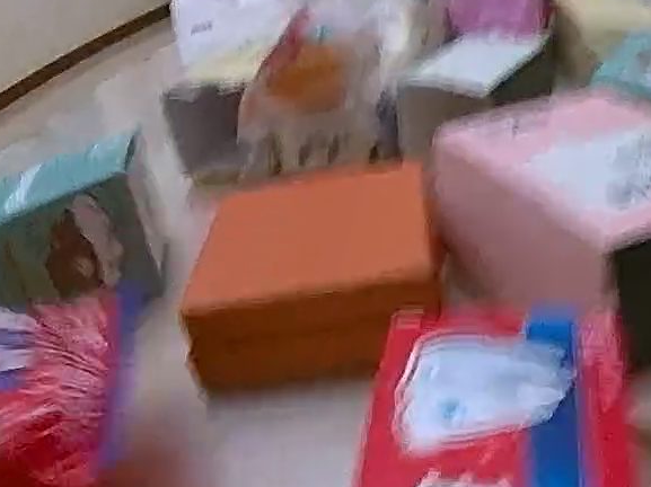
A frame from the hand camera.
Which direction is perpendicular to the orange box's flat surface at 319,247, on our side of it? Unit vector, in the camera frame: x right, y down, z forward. x=-0.21, y=-0.84, z=-0.50
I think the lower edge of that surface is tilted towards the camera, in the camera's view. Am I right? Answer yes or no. yes
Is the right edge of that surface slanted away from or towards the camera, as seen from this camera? towards
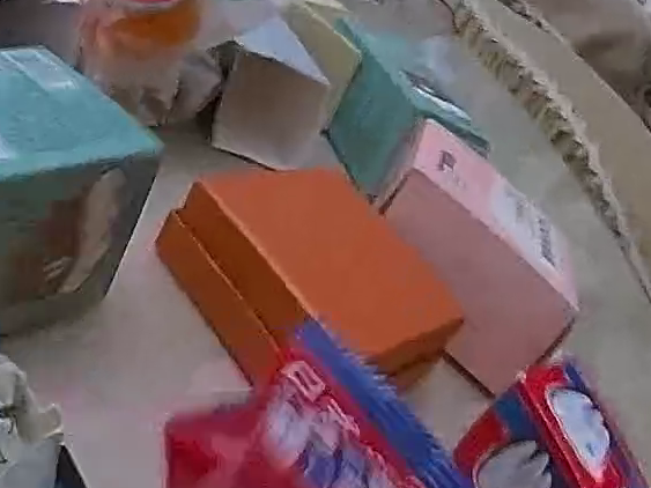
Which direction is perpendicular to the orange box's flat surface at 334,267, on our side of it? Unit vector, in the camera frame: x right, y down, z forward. x=0.50, y=-0.72, z=-0.48
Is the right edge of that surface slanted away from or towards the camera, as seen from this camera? away
